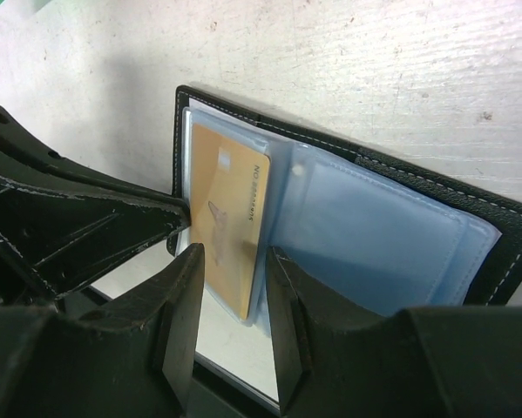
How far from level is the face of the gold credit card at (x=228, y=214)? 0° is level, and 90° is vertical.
6 degrees
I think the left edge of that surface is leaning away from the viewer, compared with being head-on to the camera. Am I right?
Yep
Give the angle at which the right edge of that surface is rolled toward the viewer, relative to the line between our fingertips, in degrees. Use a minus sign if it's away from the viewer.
49
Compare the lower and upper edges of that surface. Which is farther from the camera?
Lower
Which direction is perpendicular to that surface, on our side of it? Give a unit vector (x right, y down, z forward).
[-0.71, 0.25, -0.66]
